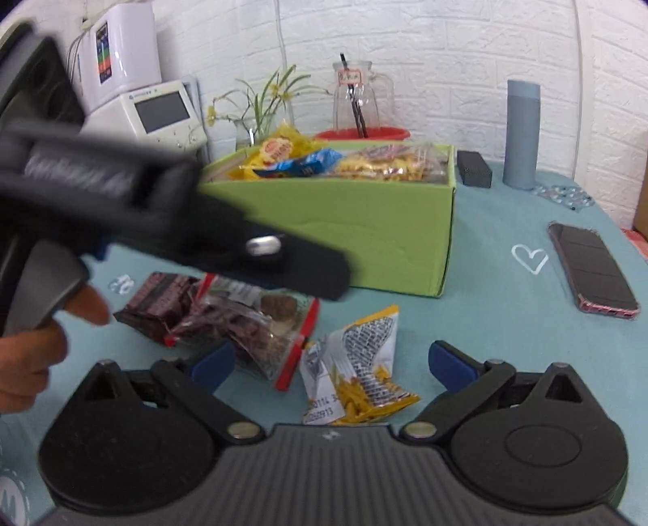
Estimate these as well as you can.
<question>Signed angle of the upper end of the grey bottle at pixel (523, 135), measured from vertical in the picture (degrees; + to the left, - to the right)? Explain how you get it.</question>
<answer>Ends: upper (525, 81); lower (516, 189)
Result: -5</answer>
